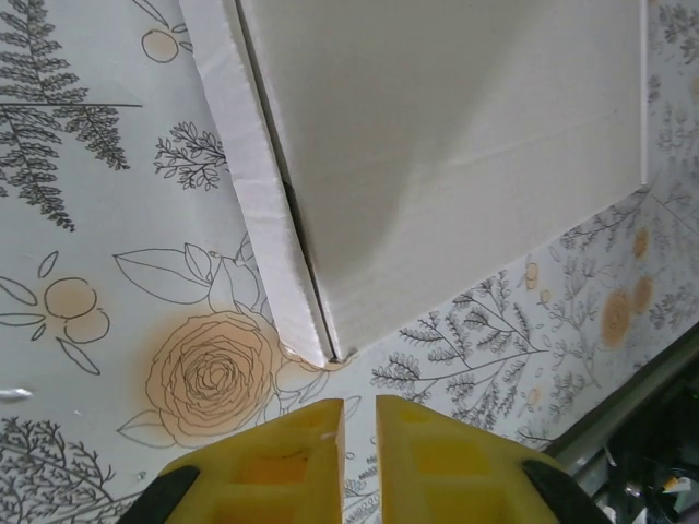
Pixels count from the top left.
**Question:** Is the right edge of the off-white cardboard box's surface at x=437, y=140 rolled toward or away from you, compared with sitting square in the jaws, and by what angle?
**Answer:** away from me by 36°

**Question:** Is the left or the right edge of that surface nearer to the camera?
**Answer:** the left edge

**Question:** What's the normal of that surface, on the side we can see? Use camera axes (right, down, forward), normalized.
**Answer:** [0.57, 0.11, -0.81]

